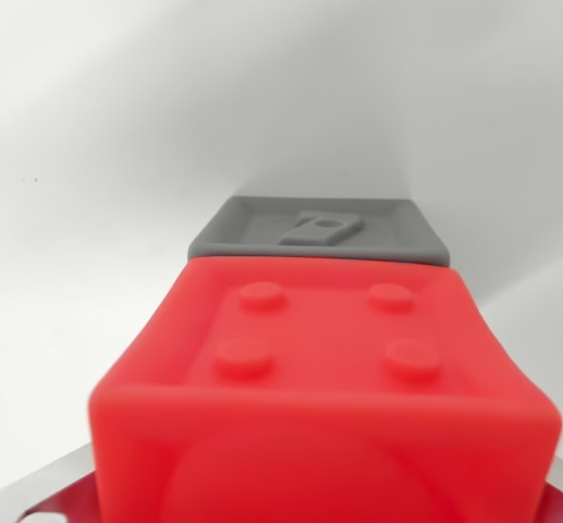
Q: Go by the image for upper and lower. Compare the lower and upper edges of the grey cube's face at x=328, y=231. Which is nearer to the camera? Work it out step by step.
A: Normal (right, down, forward): (0.00, -0.96, -0.28)
Result: The lower edge
